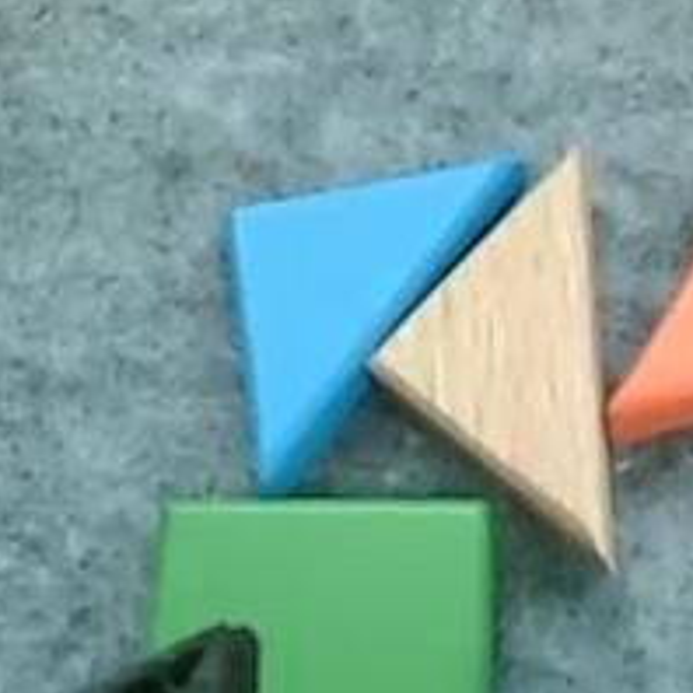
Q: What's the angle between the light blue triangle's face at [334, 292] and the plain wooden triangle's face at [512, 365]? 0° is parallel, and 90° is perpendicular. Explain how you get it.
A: Normal (right, down, forward): (-0.17, -0.40, -0.90)
Other normal: (-0.24, -0.42, -0.87)
Result: 4 degrees
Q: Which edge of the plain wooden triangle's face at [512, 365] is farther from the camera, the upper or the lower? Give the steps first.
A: Normal (right, down, forward): (-0.24, -0.42, -0.87)
Result: Upper
